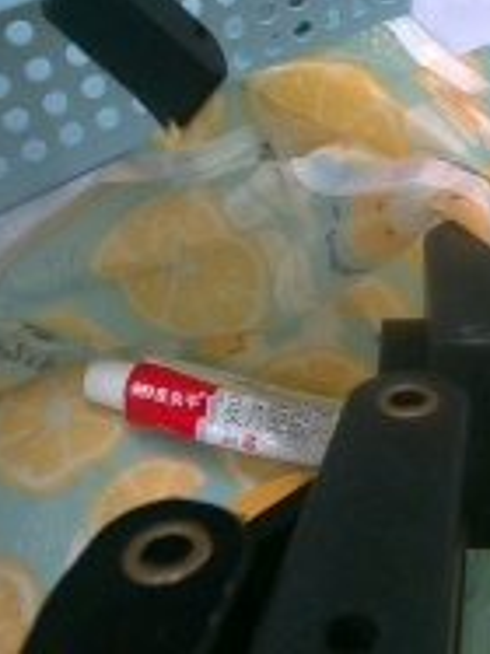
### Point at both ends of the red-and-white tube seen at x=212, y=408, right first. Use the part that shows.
x=334, y=439 and x=83, y=376

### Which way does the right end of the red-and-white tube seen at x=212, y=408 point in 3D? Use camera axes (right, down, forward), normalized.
x=0.85, y=0.19, z=-0.49

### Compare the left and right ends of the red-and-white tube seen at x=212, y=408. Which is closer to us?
the right end

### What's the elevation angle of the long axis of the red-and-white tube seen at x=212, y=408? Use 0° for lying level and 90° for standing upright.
5 degrees

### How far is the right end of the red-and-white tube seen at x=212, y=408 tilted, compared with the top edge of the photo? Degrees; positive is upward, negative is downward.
-14

